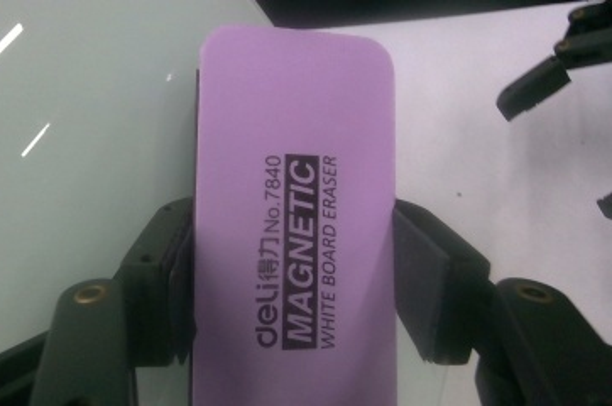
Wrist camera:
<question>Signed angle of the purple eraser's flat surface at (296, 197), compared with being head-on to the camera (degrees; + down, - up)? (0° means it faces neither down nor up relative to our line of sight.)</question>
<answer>-8</answer>
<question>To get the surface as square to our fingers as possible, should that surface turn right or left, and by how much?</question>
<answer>turn it 7° left</answer>
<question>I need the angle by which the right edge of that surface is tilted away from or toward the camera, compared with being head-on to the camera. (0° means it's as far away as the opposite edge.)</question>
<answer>13° away</answer>
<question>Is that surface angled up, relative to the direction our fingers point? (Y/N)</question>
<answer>Y</answer>
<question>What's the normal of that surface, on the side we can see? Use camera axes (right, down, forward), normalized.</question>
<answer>x=0.25, y=-0.11, z=-0.96</answer>
